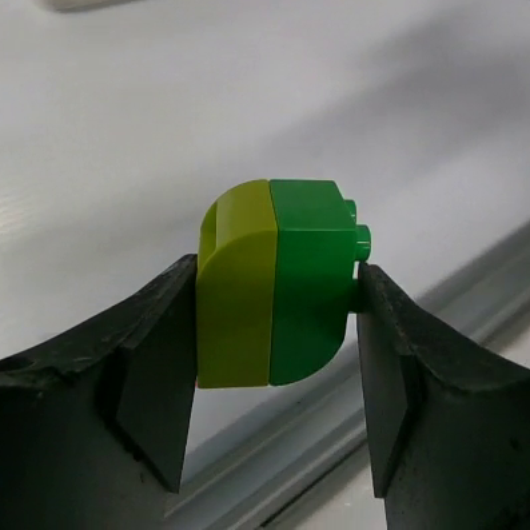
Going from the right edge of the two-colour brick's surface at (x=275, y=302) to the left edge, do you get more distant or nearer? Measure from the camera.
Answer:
Nearer.
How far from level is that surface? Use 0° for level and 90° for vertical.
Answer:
31 deg.
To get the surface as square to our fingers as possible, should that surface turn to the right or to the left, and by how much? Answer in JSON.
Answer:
{"turn": "left", "degrees": 12}
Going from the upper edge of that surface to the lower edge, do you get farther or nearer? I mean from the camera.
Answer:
Farther.
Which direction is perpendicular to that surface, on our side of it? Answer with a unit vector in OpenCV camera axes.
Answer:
[0.12, 0.48, -0.87]
